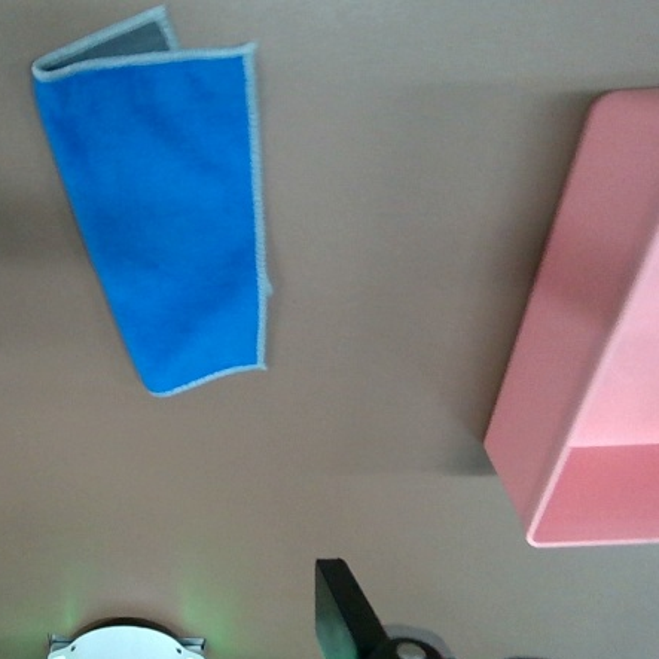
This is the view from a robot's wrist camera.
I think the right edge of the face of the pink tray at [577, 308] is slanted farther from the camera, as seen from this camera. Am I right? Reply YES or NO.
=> NO
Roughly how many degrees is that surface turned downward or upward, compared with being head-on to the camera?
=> upward by 2 degrees
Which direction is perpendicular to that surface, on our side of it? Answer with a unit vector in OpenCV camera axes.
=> x=-0.99, y=0.00, z=-0.16
